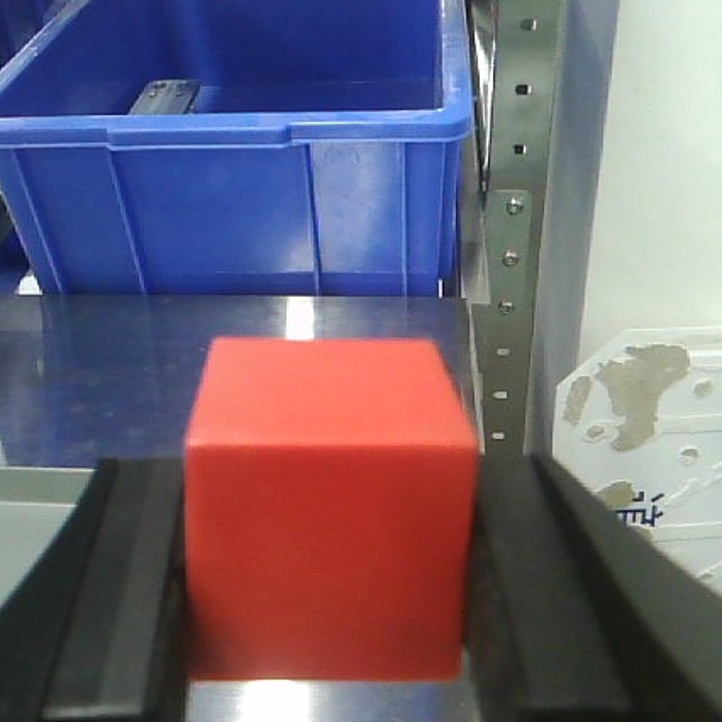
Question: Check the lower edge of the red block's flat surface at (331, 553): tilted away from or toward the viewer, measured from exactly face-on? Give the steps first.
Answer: Normal (right, down, forward): x=0.13, y=0.48, z=-0.87
Result: Away from the viewer

